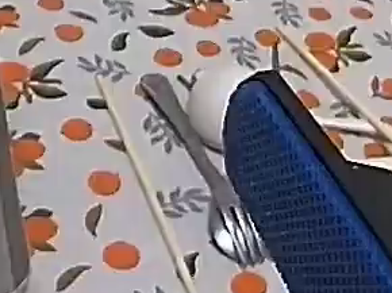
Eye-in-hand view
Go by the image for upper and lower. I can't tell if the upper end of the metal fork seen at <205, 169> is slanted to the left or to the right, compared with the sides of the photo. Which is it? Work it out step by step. Ends: upper <153, 71>; lower <254, 267>
Result: to the left
